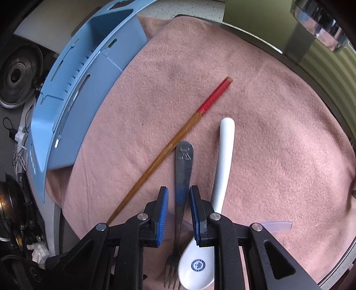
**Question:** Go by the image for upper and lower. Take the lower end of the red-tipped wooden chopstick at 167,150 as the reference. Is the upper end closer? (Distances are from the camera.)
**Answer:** yes

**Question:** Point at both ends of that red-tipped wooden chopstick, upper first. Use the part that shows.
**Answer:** 231,78 and 107,224

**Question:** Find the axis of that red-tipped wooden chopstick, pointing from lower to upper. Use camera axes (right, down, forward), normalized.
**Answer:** x=0.65, y=-0.75, z=-0.13

